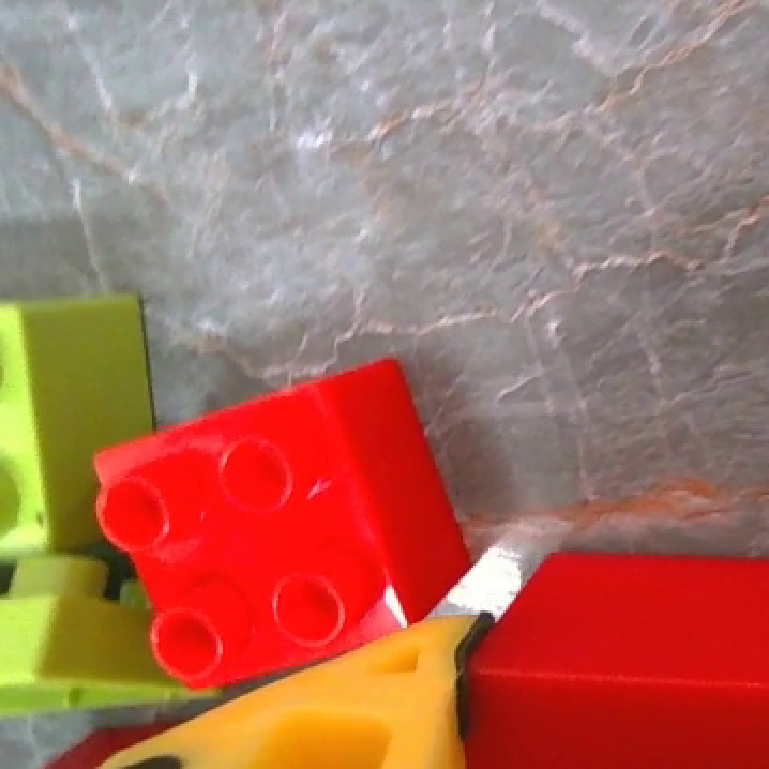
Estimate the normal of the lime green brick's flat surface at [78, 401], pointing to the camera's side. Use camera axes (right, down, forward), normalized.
(0.86, -0.01, -0.51)
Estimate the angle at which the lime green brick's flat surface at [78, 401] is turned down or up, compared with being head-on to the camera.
0°
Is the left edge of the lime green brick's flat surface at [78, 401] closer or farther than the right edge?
closer
